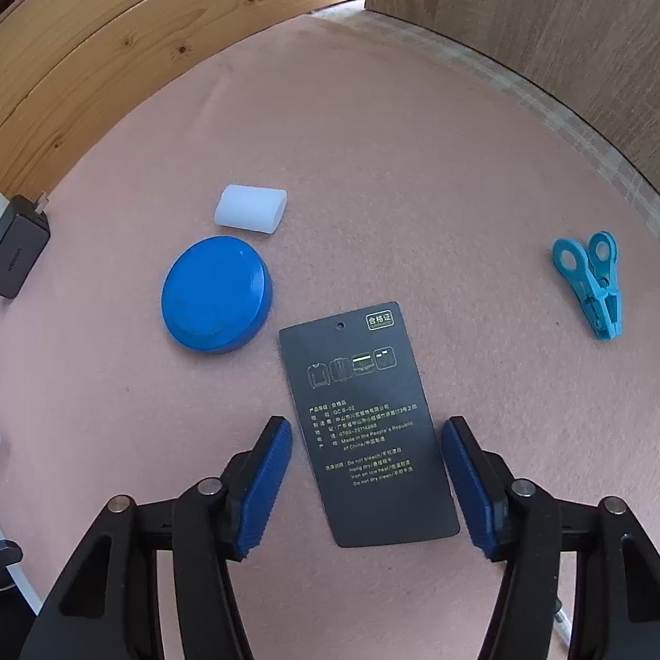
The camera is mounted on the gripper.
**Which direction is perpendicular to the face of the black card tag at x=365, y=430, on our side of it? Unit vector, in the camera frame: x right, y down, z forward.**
x=-0.12, y=-0.22, z=-0.97

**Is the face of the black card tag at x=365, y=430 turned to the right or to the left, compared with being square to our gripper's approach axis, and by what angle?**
left by 1°

